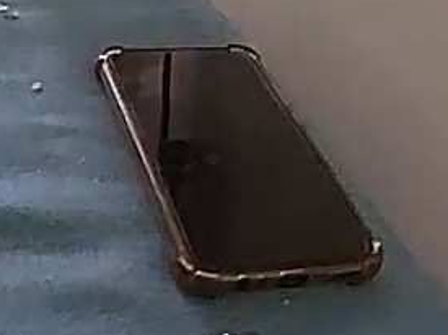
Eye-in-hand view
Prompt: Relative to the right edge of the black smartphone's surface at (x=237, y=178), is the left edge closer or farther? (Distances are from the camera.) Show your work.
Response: Normal (right, down, forward): (0.16, -0.82, -0.55)
Result: Closer

